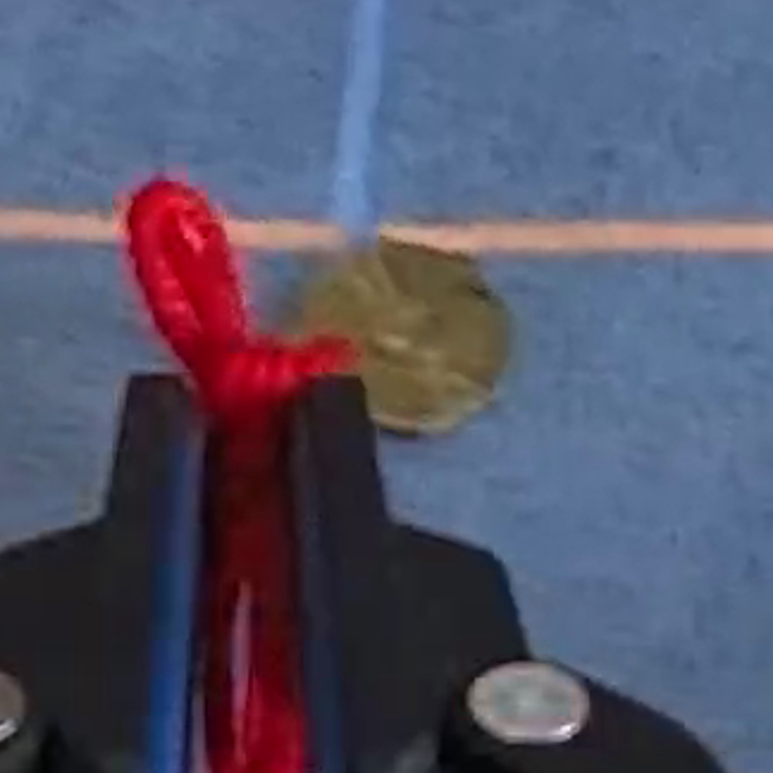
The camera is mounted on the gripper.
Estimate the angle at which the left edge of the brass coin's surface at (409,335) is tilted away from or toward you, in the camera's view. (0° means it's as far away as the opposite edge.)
0°

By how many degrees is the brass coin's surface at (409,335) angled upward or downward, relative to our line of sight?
29° upward

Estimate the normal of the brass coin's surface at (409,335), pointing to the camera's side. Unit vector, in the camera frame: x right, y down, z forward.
[-0.01, -0.46, -0.89]

